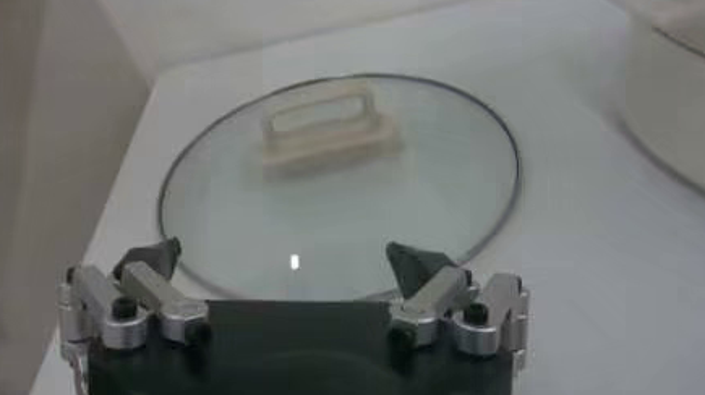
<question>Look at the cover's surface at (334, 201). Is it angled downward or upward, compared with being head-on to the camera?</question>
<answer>Upward</answer>
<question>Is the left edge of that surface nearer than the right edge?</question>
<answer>No</answer>
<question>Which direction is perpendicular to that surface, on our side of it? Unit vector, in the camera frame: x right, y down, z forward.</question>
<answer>x=-0.14, y=-0.72, z=-0.67</answer>
